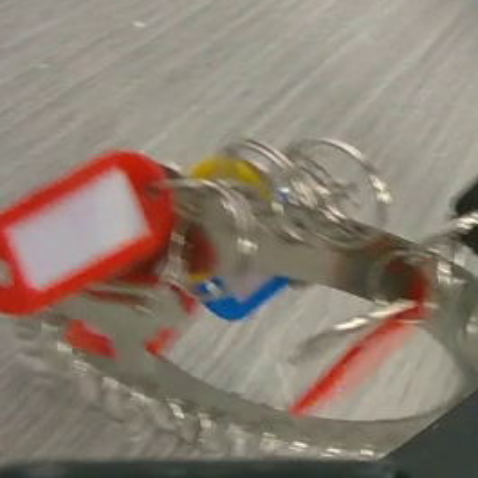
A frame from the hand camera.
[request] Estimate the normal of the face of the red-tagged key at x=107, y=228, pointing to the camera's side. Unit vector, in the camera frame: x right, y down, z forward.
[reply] x=-0.35, y=-0.03, z=-0.94
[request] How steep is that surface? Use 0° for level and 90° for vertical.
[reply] 54 degrees
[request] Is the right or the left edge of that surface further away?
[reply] left
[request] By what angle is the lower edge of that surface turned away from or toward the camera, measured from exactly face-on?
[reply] 3 degrees toward
